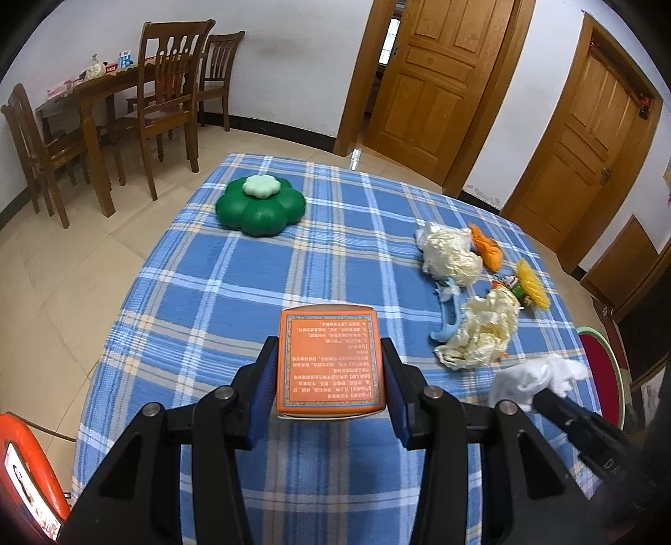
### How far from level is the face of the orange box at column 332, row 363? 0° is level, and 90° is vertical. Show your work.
Normal (right, down, forward): (0.08, -0.58, -0.81)
Up: (0.21, -0.66, -0.73)
Result: 10°

